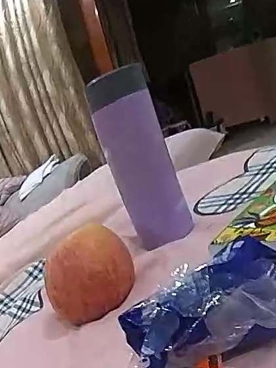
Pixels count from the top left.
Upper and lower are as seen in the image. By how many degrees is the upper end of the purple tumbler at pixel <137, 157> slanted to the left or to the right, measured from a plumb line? Right by 2 deg
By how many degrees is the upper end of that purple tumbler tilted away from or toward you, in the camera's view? Toward by 5 deg
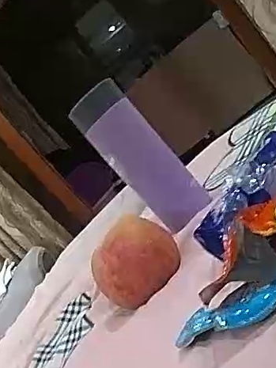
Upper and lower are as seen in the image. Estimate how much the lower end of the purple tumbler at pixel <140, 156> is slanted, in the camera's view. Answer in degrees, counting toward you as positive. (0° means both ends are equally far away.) -2
